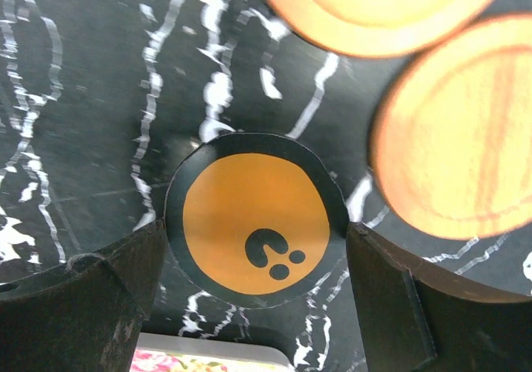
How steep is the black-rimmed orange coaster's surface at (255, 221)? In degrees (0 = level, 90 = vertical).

3 degrees

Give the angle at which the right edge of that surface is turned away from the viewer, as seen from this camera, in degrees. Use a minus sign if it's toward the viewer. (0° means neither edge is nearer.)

-3

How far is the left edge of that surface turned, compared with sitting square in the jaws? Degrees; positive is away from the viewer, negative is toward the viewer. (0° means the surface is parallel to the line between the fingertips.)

1

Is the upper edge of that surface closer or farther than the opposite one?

closer

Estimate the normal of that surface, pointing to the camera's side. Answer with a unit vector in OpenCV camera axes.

[-0.02, 0.40, -0.91]

